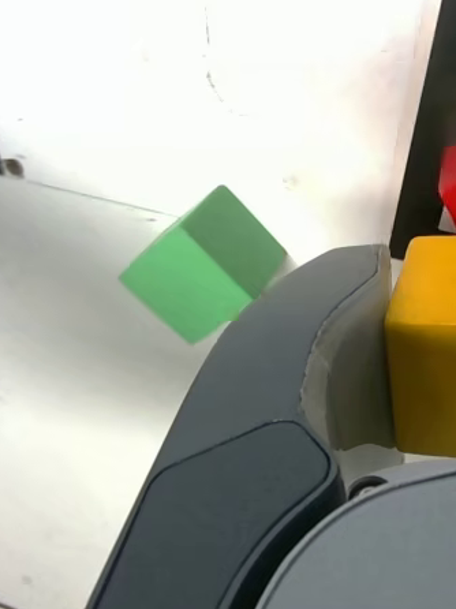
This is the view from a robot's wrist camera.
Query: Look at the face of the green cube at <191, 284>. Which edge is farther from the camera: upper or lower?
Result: the lower edge
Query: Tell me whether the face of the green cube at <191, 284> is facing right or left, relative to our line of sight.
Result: left
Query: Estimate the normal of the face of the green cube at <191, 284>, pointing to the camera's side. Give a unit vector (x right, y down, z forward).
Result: [-0.36, 0.56, -0.75]
